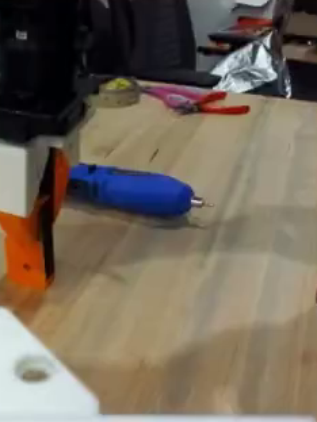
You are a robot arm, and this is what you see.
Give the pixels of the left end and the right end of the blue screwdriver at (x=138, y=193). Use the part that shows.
(x=68, y=181) and (x=210, y=205)
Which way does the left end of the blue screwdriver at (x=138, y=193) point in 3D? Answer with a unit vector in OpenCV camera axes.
x=-0.96, y=-0.18, z=0.20
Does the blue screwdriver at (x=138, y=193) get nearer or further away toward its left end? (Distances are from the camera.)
further away
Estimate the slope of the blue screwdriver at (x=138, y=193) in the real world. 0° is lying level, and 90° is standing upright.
1 degree
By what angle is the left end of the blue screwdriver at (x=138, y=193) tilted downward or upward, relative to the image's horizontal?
10 degrees up
